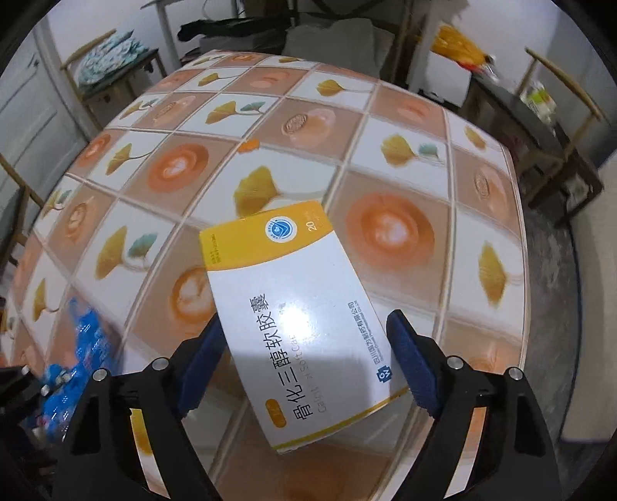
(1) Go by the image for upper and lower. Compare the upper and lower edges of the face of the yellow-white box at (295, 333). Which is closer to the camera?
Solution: the lower edge
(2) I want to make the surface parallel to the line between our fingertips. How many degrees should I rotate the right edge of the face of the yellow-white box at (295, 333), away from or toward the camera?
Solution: turn it 4 degrees toward the camera
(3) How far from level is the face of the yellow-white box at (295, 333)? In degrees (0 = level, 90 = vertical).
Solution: 5 degrees
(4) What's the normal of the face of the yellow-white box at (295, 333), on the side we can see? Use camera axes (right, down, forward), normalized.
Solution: (0.09, -0.48, -0.88)
